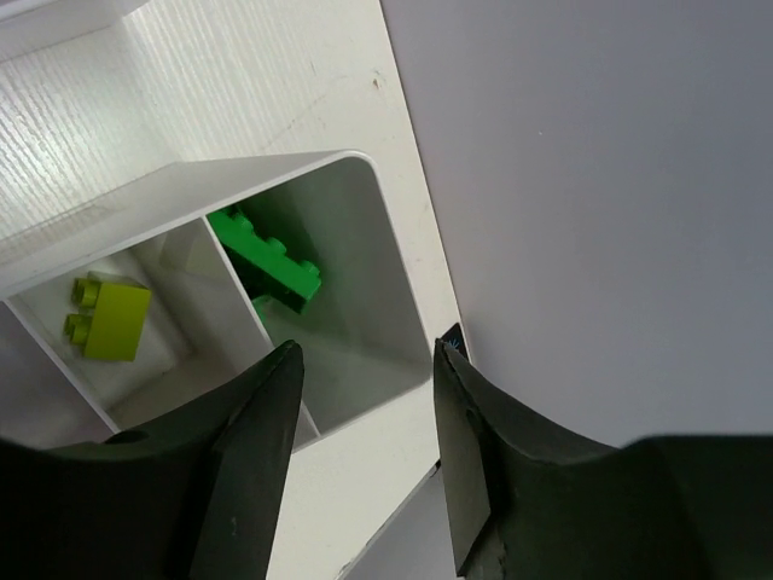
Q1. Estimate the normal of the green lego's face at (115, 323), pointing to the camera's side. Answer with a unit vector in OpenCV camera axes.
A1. x=0.63, y=0.17, z=-0.76

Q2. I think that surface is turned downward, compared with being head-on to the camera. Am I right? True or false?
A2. true

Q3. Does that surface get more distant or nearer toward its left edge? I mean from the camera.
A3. nearer

